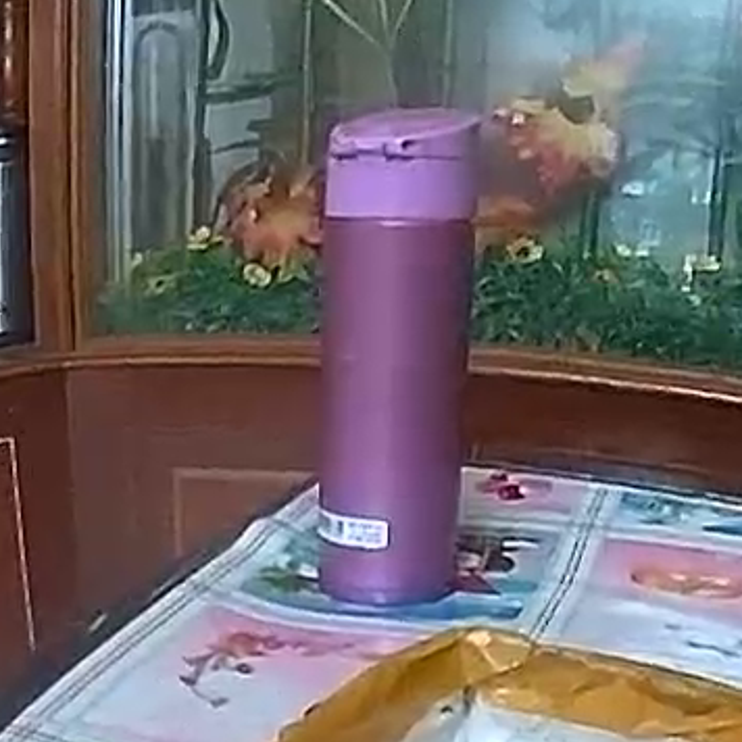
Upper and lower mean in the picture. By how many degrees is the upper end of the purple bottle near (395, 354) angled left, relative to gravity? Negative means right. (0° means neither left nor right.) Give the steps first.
Ends: upper (404, 108); lower (388, 605)
Axis, lower to upper (right, down, forward): (0.01, -0.99, -0.14)
Up: (0.03, -0.99, -0.15)
Result: 1
